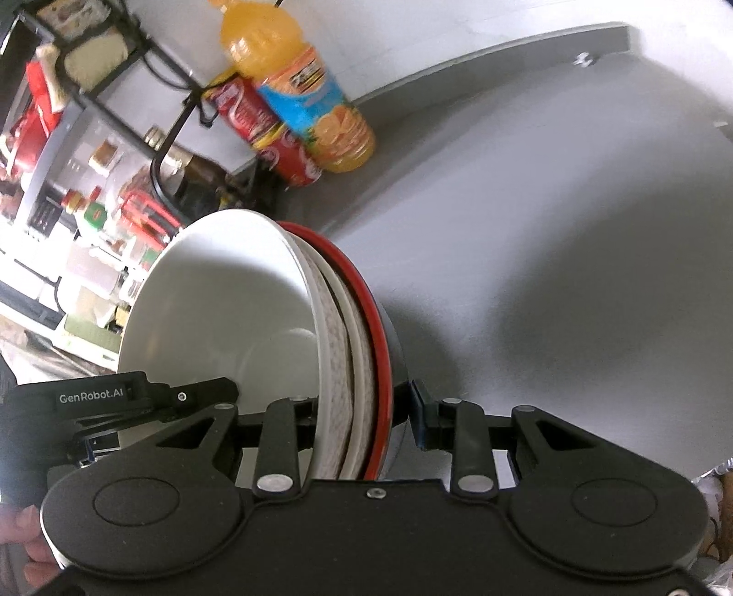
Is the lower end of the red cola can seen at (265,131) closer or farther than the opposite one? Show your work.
Ends: lower (310,184); upper (220,80)
Axis, upper to lower (right, down, forward): x=0.50, y=0.51, z=0.70
Result: farther
